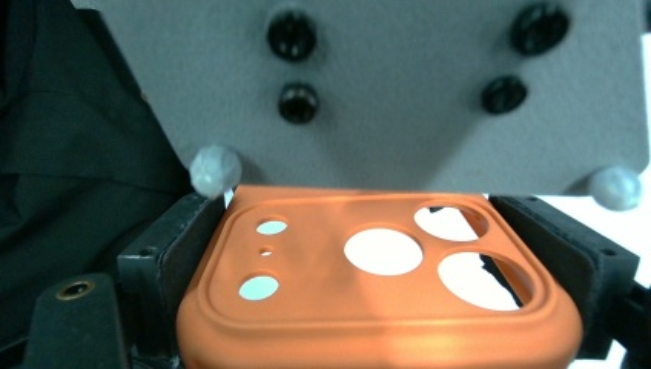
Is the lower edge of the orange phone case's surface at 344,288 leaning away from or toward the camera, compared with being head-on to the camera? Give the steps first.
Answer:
Normal (right, down, forward): x=-0.03, y=-0.86, z=-0.51
Result: Toward
